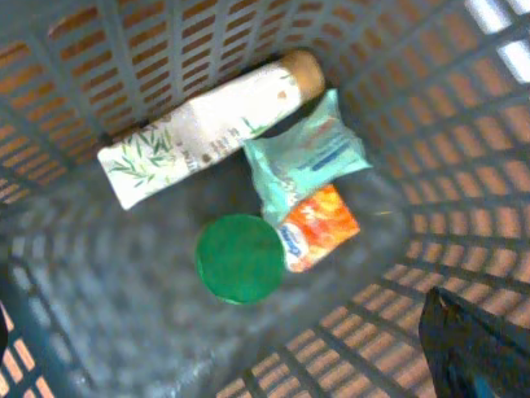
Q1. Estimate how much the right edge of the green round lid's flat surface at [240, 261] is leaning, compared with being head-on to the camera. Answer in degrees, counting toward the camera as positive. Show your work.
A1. Normal (right, down, forward): [0.16, -0.06, -0.99]
Result: -6

